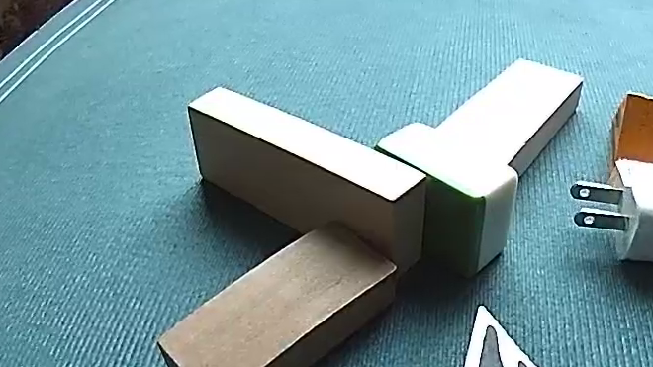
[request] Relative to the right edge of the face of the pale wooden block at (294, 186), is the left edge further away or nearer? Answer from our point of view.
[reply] further away
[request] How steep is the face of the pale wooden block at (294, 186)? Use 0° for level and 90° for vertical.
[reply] 89°
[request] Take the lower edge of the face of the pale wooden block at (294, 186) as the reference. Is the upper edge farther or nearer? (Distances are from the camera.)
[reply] nearer
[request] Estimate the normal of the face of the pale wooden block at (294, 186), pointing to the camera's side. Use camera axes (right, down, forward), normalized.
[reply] (-0.69, 0.45, -0.57)
